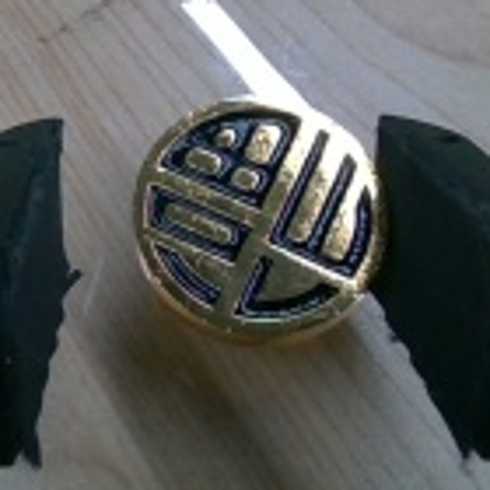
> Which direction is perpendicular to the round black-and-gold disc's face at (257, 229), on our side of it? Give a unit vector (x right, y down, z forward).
x=0.06, y=-0.23, z=-0.97
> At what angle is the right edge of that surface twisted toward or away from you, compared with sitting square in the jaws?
Toward by 4°.
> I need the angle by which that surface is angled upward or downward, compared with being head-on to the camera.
Up by 14°.
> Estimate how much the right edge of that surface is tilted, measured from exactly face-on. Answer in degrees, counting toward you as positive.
-4
